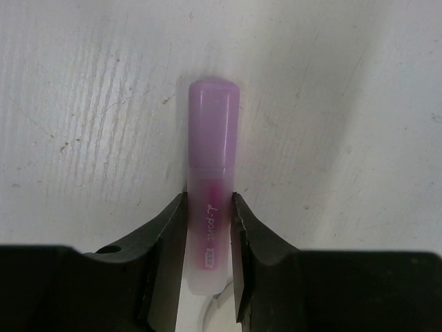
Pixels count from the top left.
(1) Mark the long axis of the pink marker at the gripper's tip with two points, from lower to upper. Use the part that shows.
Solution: (x=204, y=294) and (x=216, y=79)
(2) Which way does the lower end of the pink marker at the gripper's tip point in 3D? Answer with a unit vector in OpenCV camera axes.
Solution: (-0.06, 0.97, 0.24)
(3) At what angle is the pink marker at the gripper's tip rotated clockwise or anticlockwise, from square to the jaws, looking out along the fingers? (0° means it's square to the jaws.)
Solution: 4 degrees clockwise
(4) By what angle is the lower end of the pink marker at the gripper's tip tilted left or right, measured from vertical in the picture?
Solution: 3 degrees left
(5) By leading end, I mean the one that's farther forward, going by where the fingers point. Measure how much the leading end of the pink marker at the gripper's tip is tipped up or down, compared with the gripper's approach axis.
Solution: 54 degrees up
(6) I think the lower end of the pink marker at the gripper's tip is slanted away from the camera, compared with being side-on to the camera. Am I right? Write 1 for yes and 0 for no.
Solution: 1
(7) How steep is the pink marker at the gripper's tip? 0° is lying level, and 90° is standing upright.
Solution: 2 degrees
